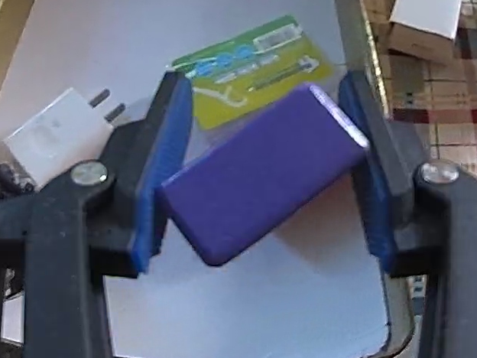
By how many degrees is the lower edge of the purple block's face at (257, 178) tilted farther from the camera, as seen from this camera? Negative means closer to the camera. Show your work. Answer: Normal (right, down, forward): x=0.00, y=-0.11, z=-0.99
Result: -7
